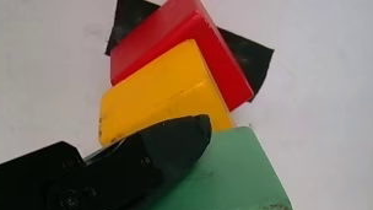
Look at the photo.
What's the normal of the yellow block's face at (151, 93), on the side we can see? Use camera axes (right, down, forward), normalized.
(-0.46, -0.79, -0.41)
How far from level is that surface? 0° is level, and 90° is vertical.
90°
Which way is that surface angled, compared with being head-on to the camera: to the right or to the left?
left
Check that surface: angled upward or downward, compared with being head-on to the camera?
up
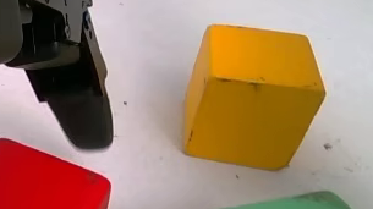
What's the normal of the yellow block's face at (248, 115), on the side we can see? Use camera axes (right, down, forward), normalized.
(0.07, 0.59, -0.80)
